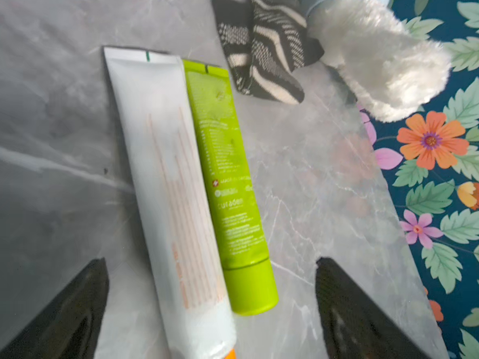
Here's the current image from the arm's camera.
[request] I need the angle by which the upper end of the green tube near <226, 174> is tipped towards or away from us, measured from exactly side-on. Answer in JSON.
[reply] {"direction": "away", "degrees": 12}
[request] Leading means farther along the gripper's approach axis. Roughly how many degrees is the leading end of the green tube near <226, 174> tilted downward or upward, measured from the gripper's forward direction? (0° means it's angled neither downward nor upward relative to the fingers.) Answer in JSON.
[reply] {"direction": "up", "degrees": 42}
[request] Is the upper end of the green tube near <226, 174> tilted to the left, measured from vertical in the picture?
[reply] Yes
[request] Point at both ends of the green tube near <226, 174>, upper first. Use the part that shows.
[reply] <200, 56> and <256, 314>
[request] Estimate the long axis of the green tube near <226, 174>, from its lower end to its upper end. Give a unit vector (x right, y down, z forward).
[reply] [-0.24, -0.96, 0.15]
